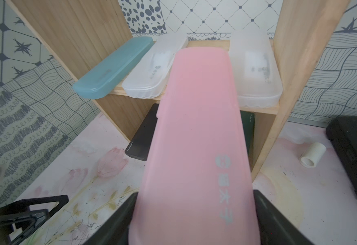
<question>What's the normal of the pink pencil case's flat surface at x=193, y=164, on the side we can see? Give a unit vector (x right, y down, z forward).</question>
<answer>[-0.10, -0.59, -0.80]</answer>
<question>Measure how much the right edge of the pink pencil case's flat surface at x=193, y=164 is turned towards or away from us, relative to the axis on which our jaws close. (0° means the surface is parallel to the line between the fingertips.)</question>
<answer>Towards us by 1°</answer>
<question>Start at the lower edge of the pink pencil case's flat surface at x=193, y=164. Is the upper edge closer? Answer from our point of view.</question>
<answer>No</answer>
